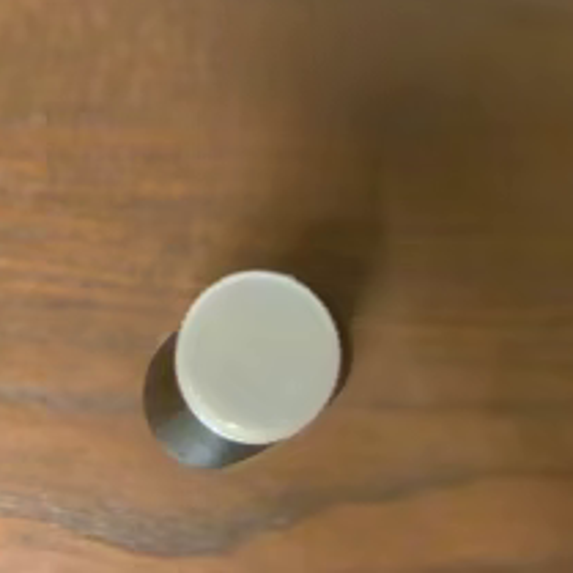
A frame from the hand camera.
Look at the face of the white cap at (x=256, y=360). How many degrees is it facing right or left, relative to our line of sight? 6° right
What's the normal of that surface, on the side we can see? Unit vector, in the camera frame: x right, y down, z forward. [0.14, -0.14, -0.98]
